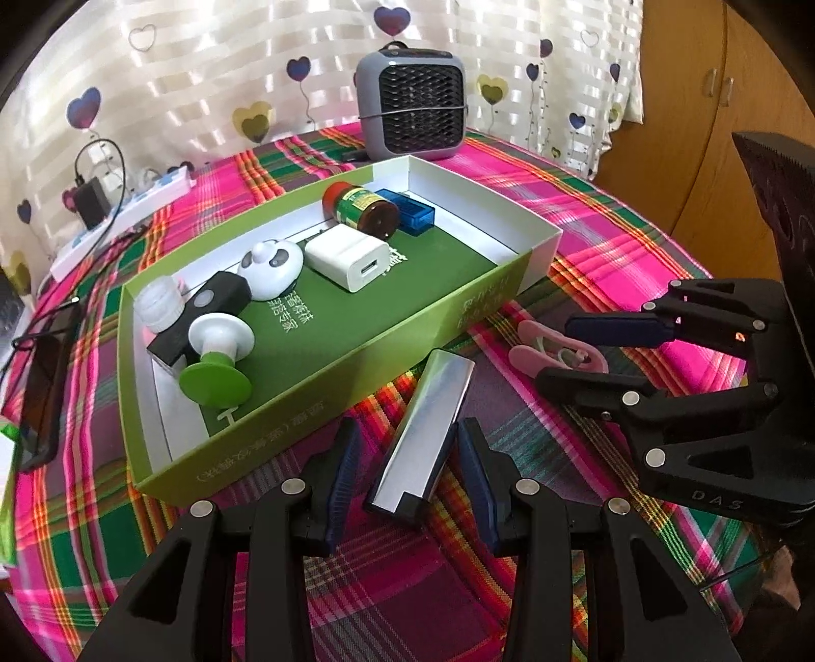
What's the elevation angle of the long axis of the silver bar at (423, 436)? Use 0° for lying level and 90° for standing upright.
0 degrees.

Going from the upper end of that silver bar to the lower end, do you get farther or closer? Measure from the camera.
Closer.

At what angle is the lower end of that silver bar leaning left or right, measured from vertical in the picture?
19 degrees left.

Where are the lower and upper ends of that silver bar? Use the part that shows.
(394, 518) and (451, 353)

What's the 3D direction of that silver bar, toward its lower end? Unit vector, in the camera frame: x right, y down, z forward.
[-0.32, 0.74, -0.59]

